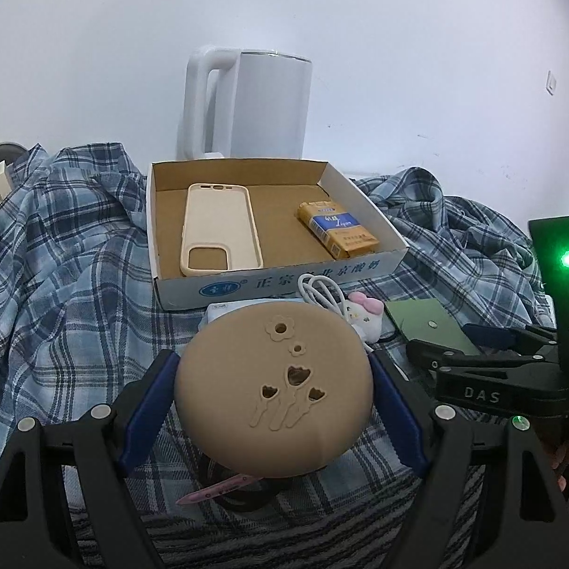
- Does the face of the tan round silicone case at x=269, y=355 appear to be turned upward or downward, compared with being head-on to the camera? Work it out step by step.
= Normal (right, down, forward): [0.03, -0.75, -0.66]
Result: upward
